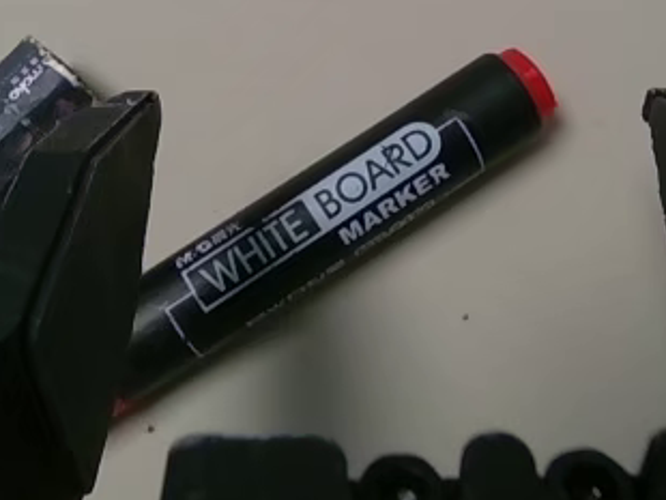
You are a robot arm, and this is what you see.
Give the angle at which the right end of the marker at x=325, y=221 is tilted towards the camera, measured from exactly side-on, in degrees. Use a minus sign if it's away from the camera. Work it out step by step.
Ends: right x=541, y=73; left x=94, y=377
Axis, left to right (right, down, forward): [0.83, -0.56, 0.05]
Result: -4

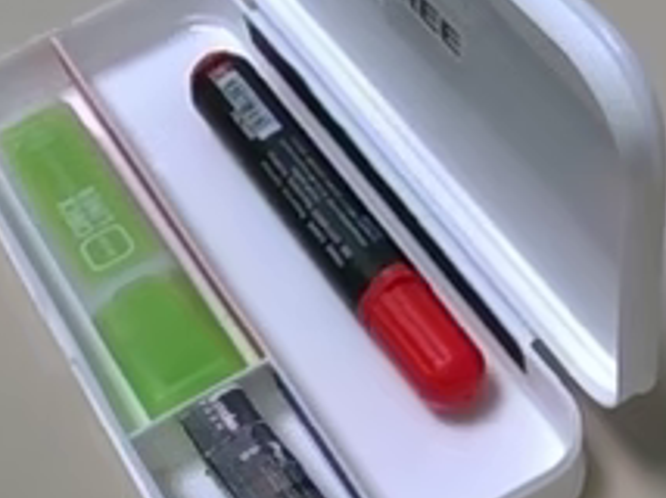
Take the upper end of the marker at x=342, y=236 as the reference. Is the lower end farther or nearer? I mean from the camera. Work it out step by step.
Ends: lower x=473, y=402; upper x=203, y=60
Axis, upper to lower (right, down, forward): [0.49, 0.61, -0.62]
Result: nearer

